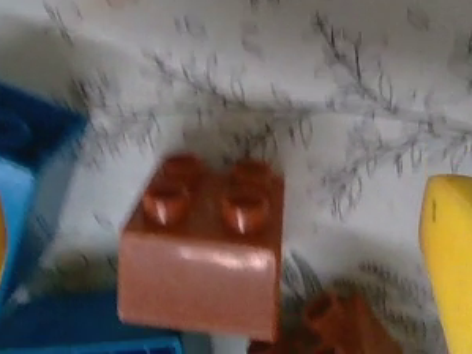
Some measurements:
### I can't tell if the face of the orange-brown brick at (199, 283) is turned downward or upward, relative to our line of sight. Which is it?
down

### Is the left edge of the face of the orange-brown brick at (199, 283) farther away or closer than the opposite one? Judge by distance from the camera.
farther away

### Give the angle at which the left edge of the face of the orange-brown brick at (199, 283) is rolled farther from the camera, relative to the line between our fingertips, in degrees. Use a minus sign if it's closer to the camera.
11

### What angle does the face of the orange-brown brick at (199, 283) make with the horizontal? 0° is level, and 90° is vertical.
2 degrees

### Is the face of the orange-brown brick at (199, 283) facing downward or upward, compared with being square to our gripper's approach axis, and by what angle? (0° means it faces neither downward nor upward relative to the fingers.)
up by 17 degrees

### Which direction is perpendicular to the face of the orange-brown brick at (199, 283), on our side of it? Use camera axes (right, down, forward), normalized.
x=-0.14, y=0.43, z=-0.89

